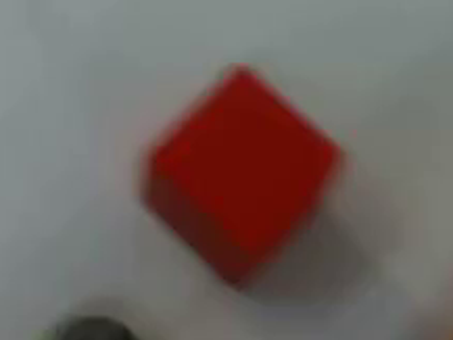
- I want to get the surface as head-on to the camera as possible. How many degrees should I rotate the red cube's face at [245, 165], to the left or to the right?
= Turn it left by 7°.
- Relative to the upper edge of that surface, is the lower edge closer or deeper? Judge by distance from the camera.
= Closer.
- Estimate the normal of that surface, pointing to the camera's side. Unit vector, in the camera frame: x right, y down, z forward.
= x=0.11, y=-0.37, z=-0.92
